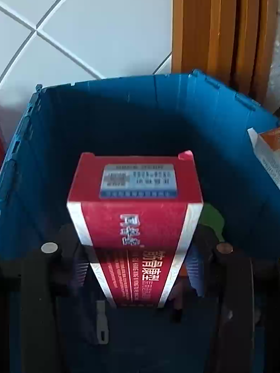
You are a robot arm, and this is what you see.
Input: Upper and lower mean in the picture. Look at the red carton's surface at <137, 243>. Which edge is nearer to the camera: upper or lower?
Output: the upper edge
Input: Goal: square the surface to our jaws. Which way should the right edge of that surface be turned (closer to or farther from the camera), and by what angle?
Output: turn it 1° farther from the camera
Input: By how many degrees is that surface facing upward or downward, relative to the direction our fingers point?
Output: 17° downward
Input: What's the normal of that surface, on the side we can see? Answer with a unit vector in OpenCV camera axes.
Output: [0.01, 0.67, -0.74]
